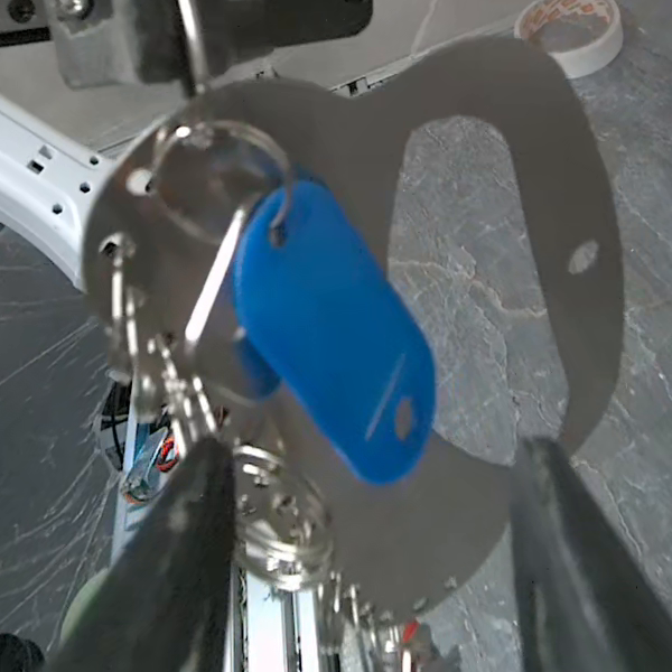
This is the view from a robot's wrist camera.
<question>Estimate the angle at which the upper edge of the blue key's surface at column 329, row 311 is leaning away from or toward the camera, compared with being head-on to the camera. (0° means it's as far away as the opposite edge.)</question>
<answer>5 degrees toward.</answer>
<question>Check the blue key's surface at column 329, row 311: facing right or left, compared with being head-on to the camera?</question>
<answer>Right.</answer>
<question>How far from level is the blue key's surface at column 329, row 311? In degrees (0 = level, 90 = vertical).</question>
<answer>60 degrees.</answer>
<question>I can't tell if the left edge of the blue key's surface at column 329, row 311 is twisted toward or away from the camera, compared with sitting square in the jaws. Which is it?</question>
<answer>Toward.</answer>
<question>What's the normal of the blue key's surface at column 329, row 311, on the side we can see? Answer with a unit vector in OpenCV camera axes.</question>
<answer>(0.42, 0.11, -0.90)</answer>
